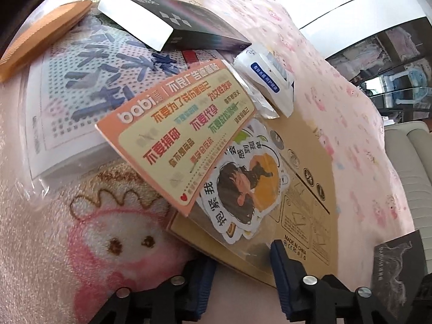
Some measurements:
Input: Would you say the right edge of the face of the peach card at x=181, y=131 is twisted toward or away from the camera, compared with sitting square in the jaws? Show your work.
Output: Normal (right, down, forward): (0.67, -0.32, -0.67)
Line between the fingertips: (0.99, 0.00, -0.12)
Result: away
